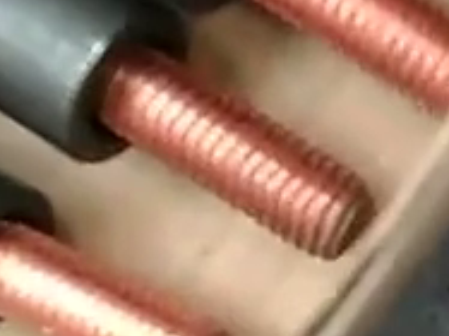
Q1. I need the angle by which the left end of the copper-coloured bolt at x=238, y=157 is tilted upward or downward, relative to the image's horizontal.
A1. 32° up

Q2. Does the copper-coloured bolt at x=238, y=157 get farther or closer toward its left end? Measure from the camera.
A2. farther

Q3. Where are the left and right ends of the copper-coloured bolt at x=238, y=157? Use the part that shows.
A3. x=102, y=73 and x=361, y=232

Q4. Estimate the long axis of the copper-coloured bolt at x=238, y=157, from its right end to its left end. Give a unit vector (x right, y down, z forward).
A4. x=-0.81, y=-0.51, z=0.29

